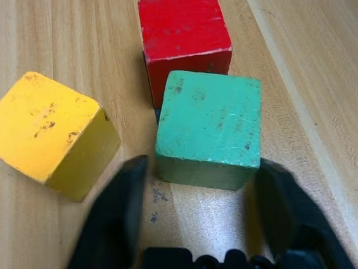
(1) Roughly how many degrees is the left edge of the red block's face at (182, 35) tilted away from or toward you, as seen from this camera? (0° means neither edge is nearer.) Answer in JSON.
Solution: {"direction": "away", "degrees": 1}
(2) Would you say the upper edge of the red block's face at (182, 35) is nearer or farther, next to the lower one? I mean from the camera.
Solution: Farther.
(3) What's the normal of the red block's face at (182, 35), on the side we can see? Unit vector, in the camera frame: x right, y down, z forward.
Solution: (-0.03, -0.43, -0.90)
